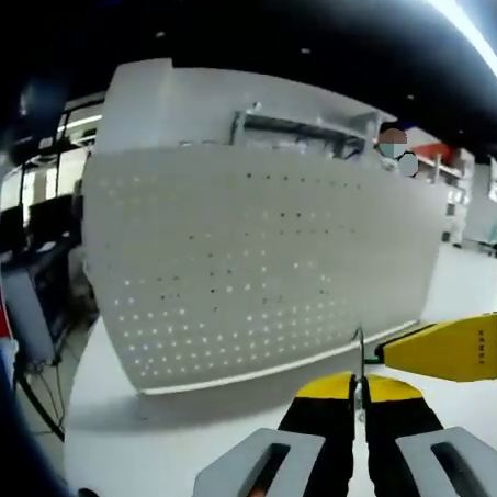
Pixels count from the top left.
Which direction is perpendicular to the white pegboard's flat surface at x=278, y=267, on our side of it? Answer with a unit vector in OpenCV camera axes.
(0.21, 0.24, -0.95)
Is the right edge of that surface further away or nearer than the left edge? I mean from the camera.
Further away.
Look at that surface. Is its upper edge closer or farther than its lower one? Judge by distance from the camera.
Closer.
